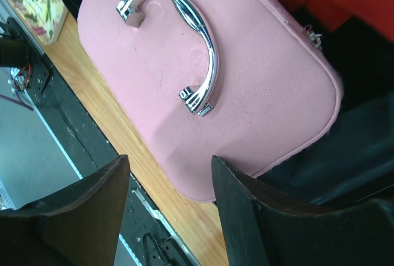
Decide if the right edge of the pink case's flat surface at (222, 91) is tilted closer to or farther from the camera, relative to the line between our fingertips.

closer

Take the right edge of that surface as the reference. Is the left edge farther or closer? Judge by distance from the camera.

farther

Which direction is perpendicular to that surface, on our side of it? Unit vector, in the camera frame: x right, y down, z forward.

[-0.49, 0.20, -0.85]

